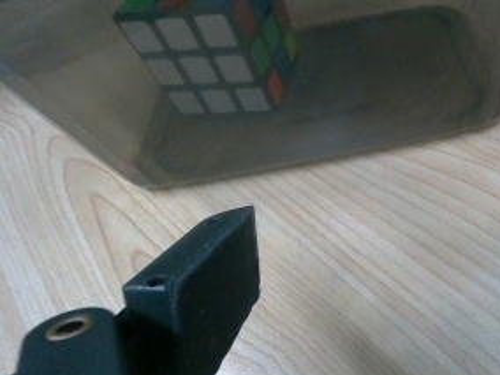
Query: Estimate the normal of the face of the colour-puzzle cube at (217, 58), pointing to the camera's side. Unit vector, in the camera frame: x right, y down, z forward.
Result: [-0.05, 0.80, -0.60]
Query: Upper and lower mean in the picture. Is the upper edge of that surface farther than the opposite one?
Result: Nope.
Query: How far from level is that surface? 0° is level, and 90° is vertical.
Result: 87°.
